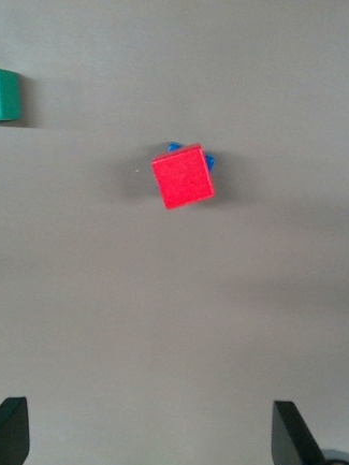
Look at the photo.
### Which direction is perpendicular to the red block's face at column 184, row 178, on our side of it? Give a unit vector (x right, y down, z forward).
(-0.08, 0.31, -0.95)

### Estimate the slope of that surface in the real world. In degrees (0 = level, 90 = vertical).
3 deg

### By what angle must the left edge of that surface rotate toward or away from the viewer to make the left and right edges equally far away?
Turn it 4 deg toward the viewer

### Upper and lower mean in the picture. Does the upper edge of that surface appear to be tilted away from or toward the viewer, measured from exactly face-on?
Toward

